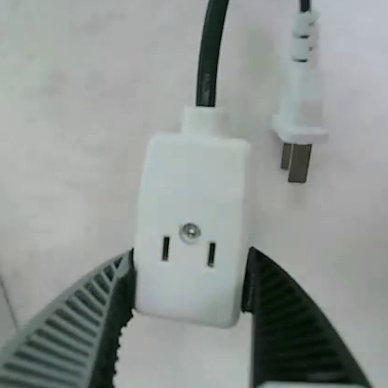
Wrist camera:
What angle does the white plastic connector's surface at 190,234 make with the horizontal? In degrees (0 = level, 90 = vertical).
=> 16 deg
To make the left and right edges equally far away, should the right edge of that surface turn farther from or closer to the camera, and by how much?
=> turn it 6 deg farther from the camera
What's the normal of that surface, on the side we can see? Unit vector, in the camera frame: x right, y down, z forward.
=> (-0.10, -0.01, -0.99)
